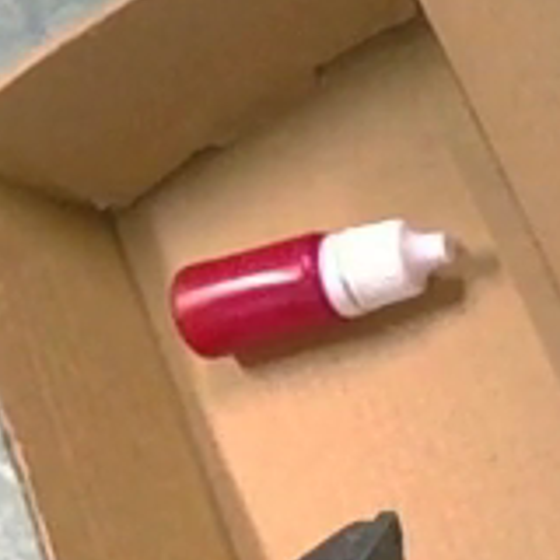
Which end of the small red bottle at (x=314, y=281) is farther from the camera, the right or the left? the left end
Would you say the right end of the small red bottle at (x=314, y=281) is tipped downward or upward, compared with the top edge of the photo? upward
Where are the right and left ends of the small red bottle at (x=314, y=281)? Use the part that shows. (x=451, y=244) and (x=173, y=319)
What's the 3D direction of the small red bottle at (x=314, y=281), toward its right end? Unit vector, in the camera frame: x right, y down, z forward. [0.87, -0.25, -0.42]
